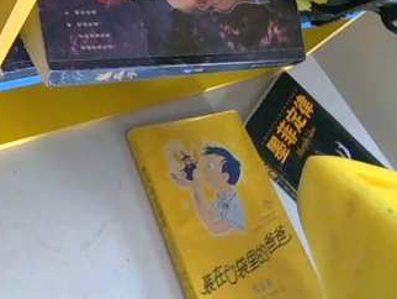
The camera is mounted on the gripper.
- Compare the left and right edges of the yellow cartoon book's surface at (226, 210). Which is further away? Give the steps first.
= Normal (right, down, forward): [0.53, -0.37, -0.76]
Result: Right.
